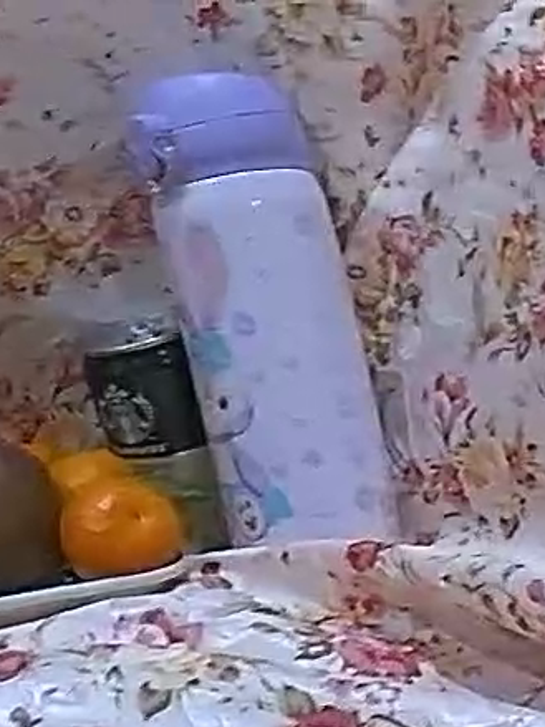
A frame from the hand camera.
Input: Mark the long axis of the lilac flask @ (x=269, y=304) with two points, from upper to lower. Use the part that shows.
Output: (x=202, y=70) and (x=322, y=545)
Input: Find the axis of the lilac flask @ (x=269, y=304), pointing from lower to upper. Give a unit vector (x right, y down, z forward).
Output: x=-0.19, y=-0.98, z=0.01
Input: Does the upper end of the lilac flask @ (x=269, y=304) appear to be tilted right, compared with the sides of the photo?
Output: No.
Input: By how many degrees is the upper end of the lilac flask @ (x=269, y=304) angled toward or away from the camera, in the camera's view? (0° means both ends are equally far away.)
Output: 3° away from the camera.
